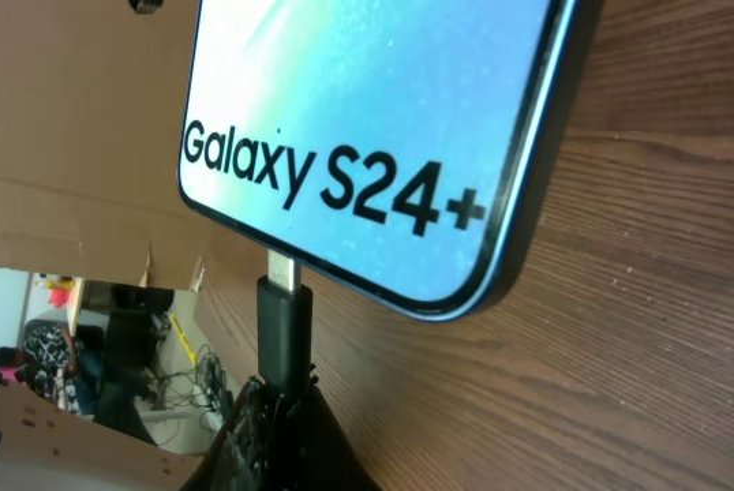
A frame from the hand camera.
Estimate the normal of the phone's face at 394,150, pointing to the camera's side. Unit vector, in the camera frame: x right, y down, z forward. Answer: x=-0.62, y=-0.03, z=-0.79
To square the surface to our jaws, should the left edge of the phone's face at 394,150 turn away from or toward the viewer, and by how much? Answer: Turn it toward the viewer by 47 degrees
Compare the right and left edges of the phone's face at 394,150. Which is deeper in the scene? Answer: The left edge
